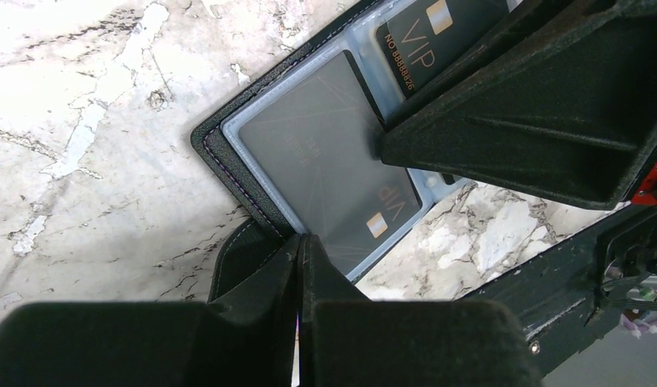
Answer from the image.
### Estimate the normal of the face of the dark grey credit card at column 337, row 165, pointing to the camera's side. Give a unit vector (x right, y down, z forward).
(0.42, 0.23, -0.88)

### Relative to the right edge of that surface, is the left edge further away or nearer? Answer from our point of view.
nearer

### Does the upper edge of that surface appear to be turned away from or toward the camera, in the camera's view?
toward

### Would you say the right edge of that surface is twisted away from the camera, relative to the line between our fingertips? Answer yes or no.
yes

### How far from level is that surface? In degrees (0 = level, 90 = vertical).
3 deg

